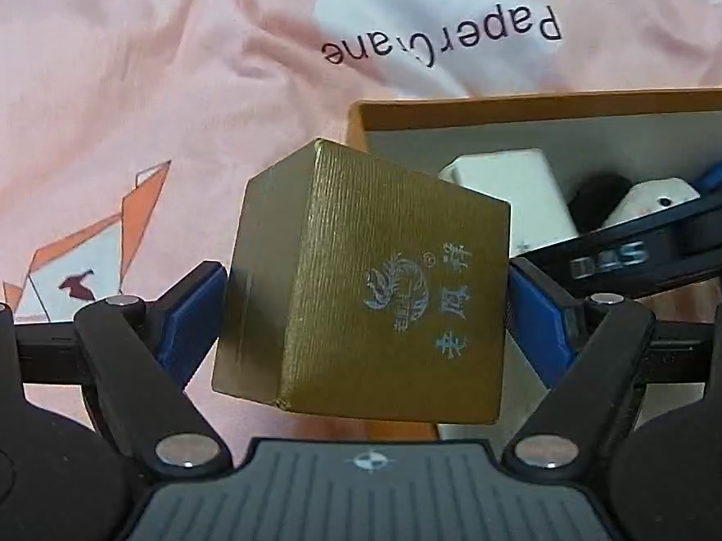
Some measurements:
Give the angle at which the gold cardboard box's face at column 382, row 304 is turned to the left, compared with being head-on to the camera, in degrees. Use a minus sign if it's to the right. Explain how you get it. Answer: Normal (right, down, forward): x=0.46, y=-0.09, z=-0.88
Result: -30
